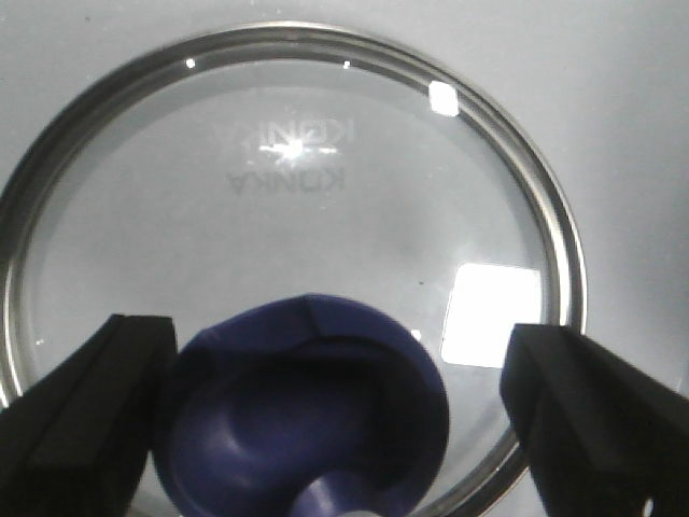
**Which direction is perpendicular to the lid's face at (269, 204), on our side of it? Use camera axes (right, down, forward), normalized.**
[0.08, 0.24, -0.97]

